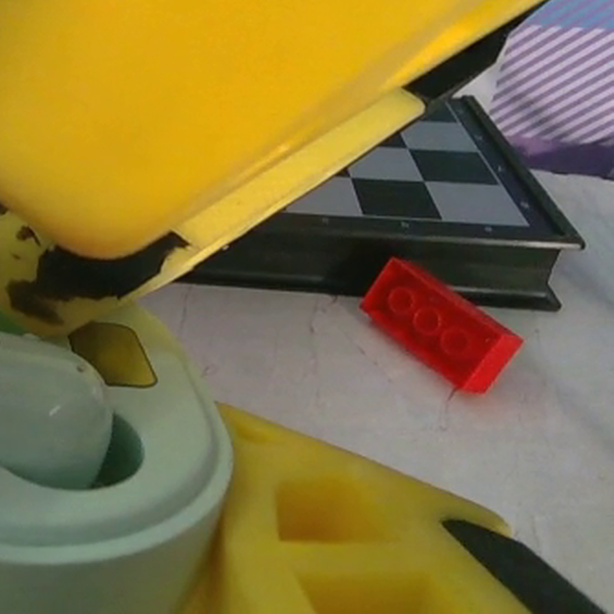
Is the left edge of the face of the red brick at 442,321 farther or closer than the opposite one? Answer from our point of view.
farther
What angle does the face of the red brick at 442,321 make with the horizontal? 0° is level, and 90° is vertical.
59°
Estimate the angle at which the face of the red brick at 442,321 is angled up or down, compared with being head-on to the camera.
up by 7°
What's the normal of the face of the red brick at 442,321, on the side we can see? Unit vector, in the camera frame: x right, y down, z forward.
(-0.59, -0.12, -0.80)
